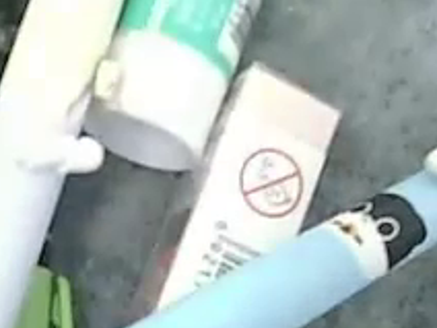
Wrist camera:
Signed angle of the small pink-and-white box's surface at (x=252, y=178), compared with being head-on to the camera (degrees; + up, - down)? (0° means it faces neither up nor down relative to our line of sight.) 16
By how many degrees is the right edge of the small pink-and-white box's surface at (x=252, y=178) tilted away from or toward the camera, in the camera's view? 21 degrees away
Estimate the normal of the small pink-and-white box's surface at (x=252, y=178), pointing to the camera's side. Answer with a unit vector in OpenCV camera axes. (0.31, -0.27, -0.91)
